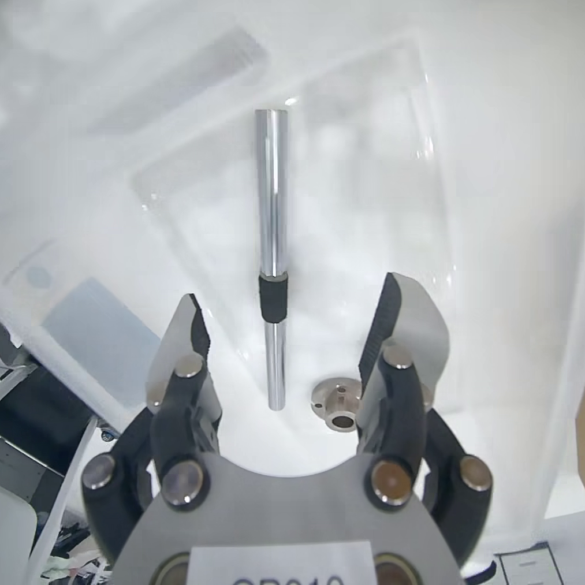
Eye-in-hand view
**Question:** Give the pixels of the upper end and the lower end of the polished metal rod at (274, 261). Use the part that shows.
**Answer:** (272, 109) and (275, 410)

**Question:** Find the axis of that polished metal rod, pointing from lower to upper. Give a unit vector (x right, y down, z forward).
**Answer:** (0.02, -0.85, -0.53)

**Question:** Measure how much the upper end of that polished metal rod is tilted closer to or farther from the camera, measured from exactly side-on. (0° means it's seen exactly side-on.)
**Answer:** Closer to the camera by 34°

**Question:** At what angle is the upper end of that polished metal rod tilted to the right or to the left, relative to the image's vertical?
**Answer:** To the left by 1°

